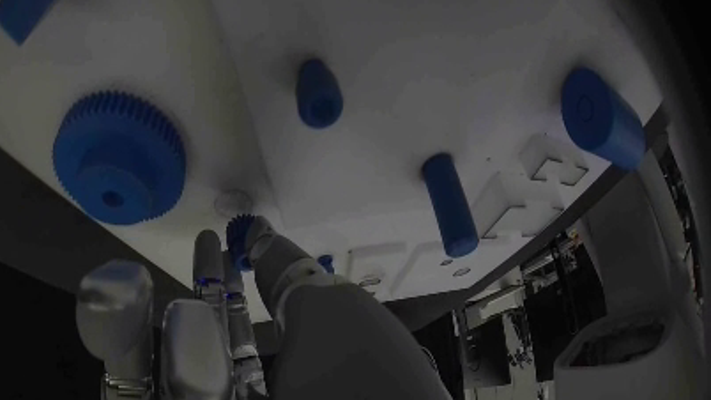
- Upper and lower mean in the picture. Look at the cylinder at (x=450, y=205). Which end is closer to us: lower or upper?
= lower
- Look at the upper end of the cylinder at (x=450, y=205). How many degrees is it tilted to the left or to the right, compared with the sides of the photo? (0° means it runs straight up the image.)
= left by 18°
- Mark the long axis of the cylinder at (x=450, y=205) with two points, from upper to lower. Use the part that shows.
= (x=433, y=156) and (x=465, y=255)
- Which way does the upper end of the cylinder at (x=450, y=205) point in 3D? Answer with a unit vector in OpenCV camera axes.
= [-0.25, -0.84, 0.48]
